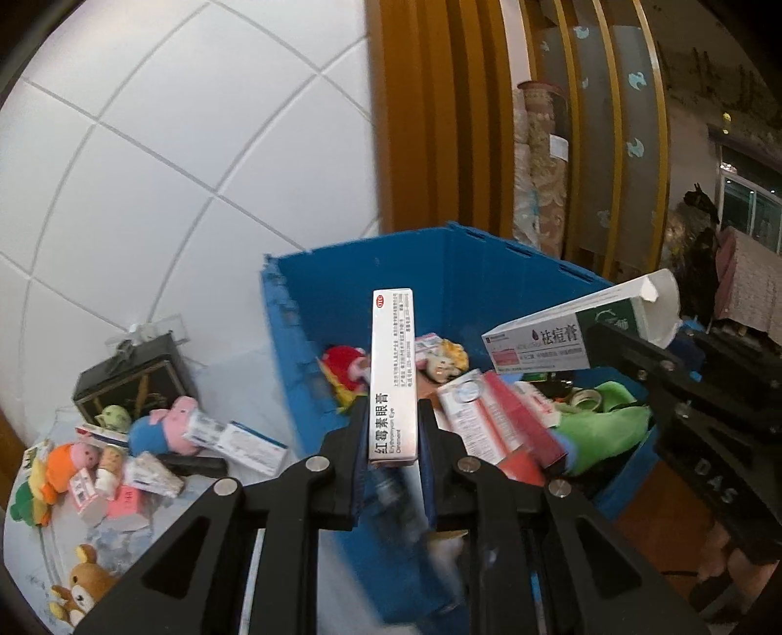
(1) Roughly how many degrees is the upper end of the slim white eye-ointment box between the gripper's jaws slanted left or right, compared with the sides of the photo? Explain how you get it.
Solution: Ends: upper 392,288; lower 396,465
Result: 1° left.
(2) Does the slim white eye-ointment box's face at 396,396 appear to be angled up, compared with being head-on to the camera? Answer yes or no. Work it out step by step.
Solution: Normal (right, down, forward): x=0.07, y=-0.55, z=-0.83
Result: Yes.
